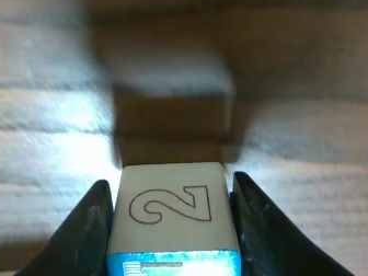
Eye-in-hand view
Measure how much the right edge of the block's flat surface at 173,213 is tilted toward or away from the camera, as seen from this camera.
3° toward
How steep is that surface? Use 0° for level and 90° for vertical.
90°
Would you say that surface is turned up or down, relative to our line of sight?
up
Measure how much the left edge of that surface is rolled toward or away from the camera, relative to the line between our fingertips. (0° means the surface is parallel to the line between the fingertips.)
3° away
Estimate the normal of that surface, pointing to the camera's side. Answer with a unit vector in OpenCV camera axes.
x=-0.02, y=-0.83, z=-0.55
